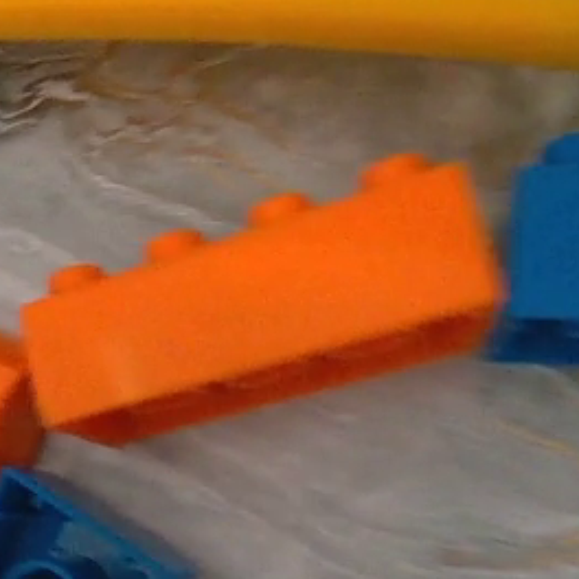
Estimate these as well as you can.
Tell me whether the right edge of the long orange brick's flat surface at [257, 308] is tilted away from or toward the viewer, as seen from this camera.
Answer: toward
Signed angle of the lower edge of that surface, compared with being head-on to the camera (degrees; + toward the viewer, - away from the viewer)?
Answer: 15
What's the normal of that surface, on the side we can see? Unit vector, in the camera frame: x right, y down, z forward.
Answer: [-0.12, -0.27, -0.96]
